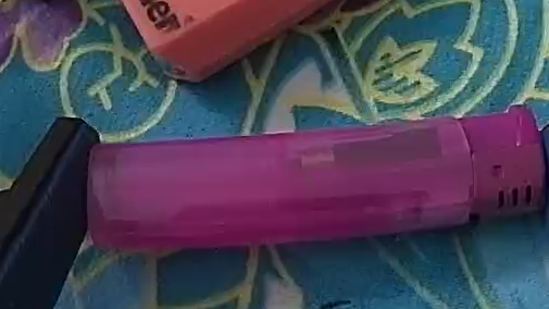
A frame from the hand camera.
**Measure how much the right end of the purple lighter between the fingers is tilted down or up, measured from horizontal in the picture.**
Up by 6 degrees

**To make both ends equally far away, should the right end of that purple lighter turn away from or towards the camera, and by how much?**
0 degrees

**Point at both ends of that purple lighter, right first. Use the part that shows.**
(543, 152) and (86, 203)

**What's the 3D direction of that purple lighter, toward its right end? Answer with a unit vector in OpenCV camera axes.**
(0.99, -0.10, -0.05)

